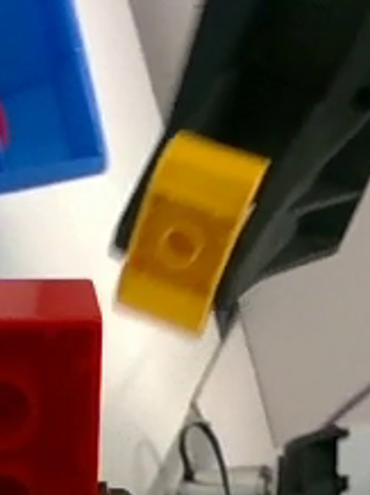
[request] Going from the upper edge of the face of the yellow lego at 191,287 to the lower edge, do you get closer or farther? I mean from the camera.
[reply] Farther.
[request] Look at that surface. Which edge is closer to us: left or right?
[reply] The right edge.
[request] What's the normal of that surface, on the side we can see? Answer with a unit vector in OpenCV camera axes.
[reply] (-0.30, 0.28, -0.91)
